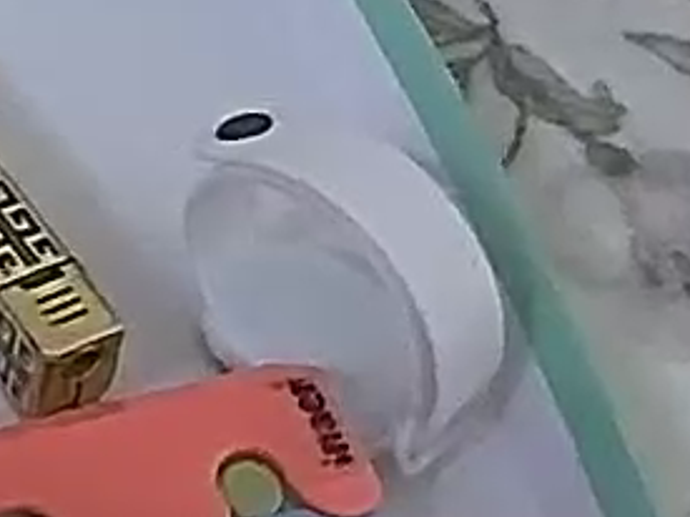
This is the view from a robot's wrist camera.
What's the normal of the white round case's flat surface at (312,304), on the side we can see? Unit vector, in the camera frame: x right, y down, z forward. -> [-0.58, 0.39, -0.71]
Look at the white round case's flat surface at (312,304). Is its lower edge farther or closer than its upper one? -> Farther
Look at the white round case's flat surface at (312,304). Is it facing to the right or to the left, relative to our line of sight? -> Left
